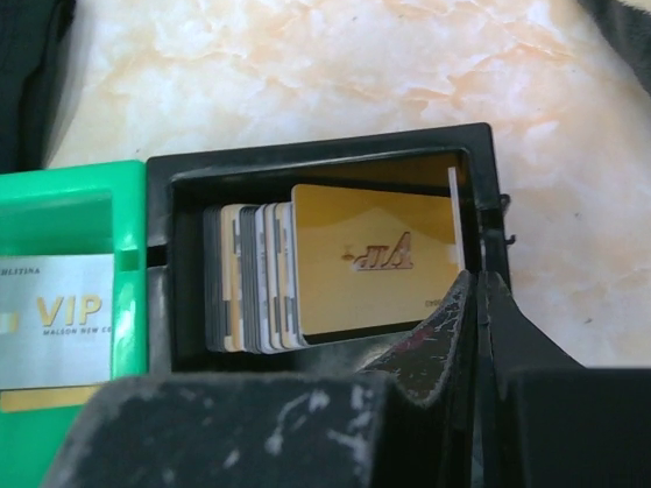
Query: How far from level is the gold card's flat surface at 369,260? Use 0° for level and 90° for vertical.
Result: 21 deg.
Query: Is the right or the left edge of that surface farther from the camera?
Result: Right.
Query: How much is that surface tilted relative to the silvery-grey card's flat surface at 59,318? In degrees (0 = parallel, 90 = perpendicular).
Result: 21 deg.
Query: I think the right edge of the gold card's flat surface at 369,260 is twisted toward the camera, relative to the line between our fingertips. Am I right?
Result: No.
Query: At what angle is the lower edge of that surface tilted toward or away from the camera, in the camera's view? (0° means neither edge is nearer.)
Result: Toward by 3 deg.
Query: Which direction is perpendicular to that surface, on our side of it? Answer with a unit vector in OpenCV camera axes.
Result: [0.07, -0.08, -0.99]
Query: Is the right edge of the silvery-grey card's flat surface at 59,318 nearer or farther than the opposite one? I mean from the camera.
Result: Nearer.
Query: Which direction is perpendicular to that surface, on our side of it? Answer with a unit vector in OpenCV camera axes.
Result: [-0.29, -0.08, -0.95]
